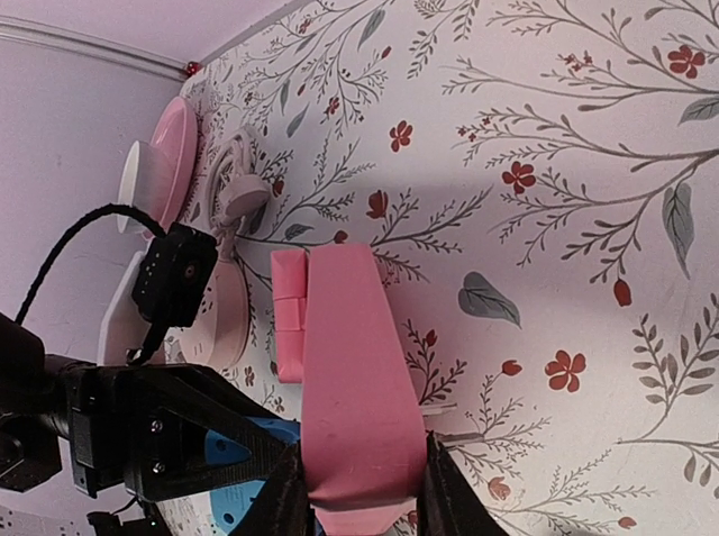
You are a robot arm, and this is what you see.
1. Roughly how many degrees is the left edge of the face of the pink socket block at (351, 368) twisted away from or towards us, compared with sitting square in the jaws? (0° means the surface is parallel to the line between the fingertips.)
1 deg towards
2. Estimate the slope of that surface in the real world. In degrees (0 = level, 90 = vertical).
66 deg
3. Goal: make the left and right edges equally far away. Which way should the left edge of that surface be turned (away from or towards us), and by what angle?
turn it 2 deg towards us
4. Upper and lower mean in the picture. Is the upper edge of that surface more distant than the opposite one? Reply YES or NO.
YES
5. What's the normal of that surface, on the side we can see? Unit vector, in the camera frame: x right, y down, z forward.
[-0.01, -0.89, -0.46]
